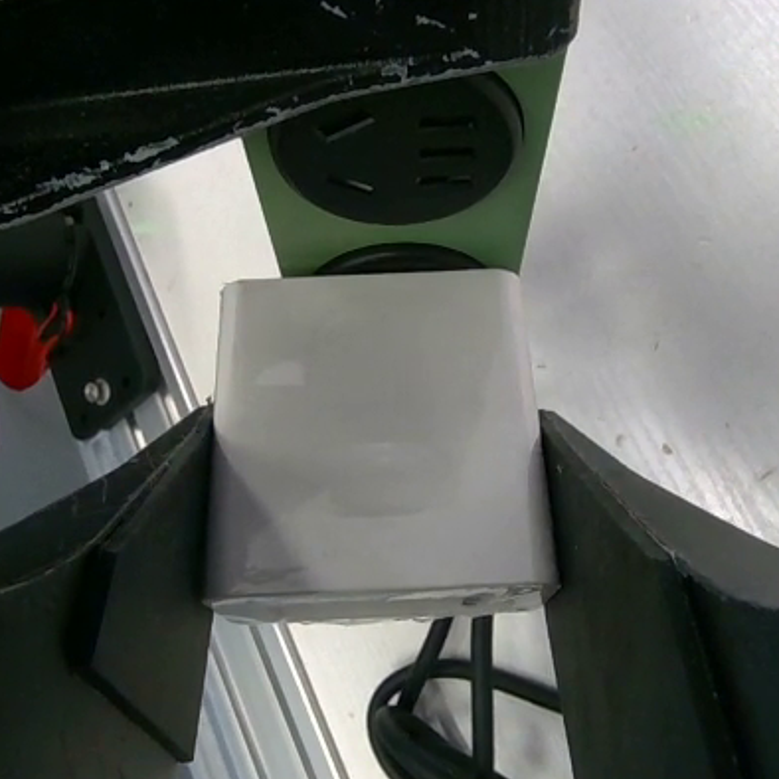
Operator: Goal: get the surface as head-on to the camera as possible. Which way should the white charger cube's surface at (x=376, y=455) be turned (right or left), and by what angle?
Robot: turn it right by 3°
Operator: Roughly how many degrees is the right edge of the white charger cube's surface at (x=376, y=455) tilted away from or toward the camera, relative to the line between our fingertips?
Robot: toward by 1°
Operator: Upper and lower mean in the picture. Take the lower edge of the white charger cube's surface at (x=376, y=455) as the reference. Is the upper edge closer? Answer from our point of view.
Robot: no
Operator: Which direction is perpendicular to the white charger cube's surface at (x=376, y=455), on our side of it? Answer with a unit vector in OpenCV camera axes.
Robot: x=-0.03, y=-0.36, z=-0.93
